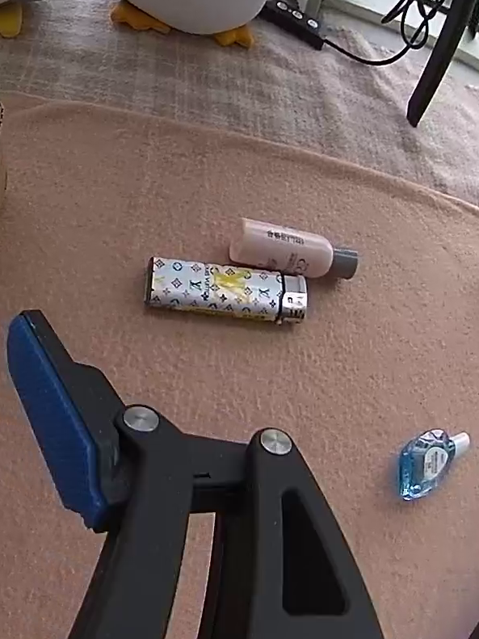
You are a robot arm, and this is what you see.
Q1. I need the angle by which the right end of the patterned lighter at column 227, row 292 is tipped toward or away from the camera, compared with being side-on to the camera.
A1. 19° away from the camera.

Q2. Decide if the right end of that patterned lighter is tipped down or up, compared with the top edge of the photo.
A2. Down.

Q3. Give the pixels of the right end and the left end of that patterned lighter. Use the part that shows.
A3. column 307, row 304 and column 145, row 278

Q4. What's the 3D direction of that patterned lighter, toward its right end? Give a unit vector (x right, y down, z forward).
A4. [0.92, 0.16, 0.34]

